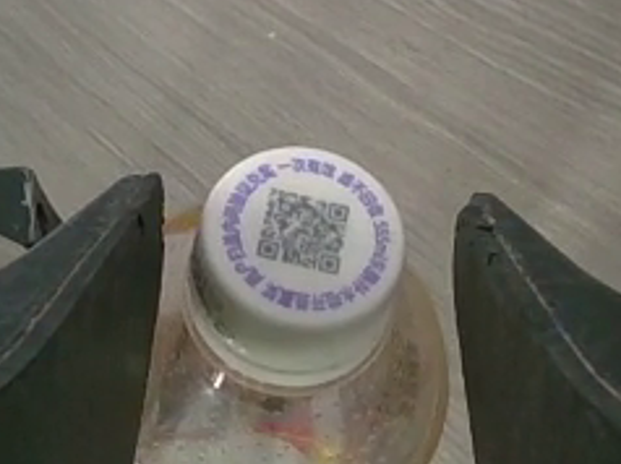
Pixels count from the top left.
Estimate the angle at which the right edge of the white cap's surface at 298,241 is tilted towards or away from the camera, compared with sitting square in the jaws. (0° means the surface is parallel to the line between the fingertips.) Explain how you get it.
Normal (right, down, forward): [0.14, -0.42, -0.90]
Line between the fingertips: [1.00, 0.01, -0.01]
Result: away by 8°

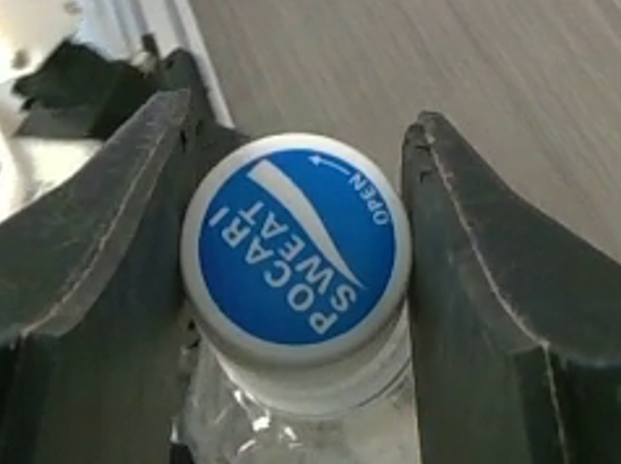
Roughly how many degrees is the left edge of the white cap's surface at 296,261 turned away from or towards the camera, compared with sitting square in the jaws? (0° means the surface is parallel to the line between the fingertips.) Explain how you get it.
Normal (right, down, forward): [-0.07, -0.22, -0.97]
Line between the fingertips: [1.00, 0.01, 0.00]
Result: away by 4°

